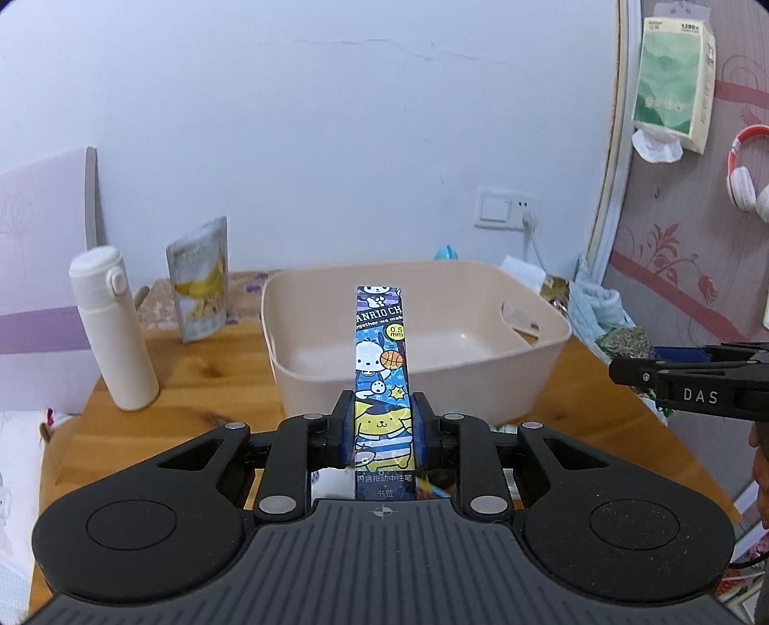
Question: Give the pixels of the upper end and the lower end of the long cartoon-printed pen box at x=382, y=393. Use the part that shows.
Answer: x=377, y=285 and x=387, y=500

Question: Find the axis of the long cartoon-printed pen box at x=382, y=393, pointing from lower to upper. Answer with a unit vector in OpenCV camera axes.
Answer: x=-0.04, y=-0.72, z=0.69

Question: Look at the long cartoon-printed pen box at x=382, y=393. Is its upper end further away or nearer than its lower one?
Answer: further away

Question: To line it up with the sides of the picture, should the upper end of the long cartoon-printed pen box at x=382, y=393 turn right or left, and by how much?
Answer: turn it right by 2°

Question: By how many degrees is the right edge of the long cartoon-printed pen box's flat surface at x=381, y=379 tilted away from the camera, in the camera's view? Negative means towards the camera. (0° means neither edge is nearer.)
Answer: 1

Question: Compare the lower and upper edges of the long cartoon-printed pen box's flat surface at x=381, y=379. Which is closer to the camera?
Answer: lower

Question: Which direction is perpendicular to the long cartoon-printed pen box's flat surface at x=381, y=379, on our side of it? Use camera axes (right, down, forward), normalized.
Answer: x=0.02, y=-0.70, z=-0.71

